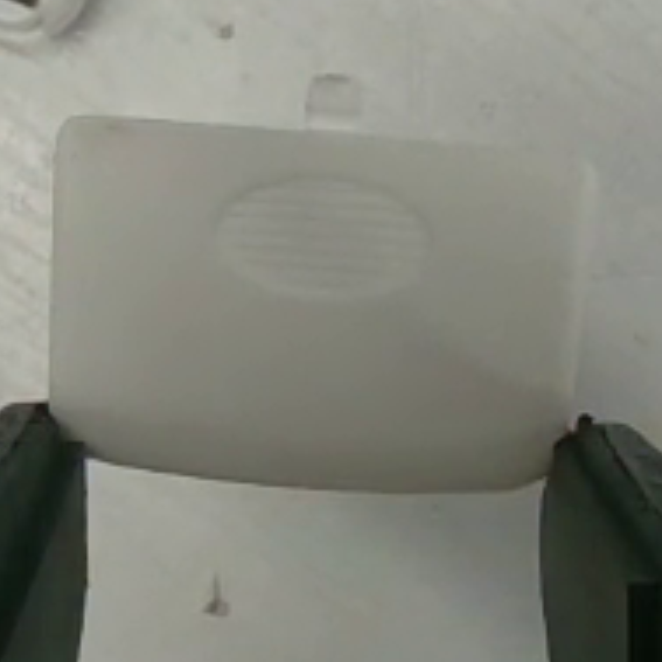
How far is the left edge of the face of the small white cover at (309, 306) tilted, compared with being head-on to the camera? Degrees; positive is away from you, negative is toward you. -1
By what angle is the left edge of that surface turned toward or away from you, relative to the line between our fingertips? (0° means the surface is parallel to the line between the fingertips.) 2° toward me.
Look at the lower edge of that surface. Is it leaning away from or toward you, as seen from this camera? Away from me.
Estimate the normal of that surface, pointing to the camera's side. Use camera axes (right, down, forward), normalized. [0.03, 0.38, -0.92]
